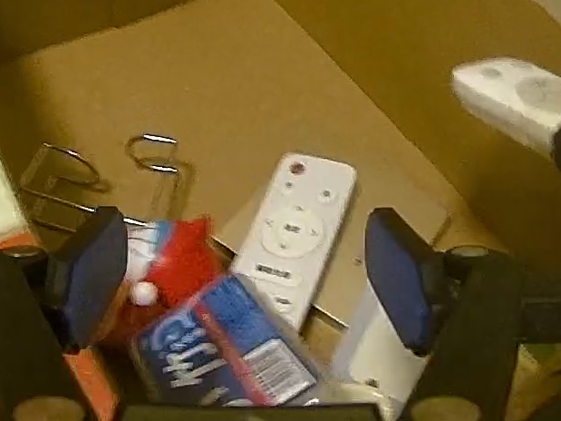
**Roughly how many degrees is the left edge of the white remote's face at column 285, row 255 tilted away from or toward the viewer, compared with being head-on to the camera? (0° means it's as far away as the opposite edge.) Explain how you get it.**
Normal (right, down, forward): (-0.04, -0.66, -0.75)
Result: away by 2 deg

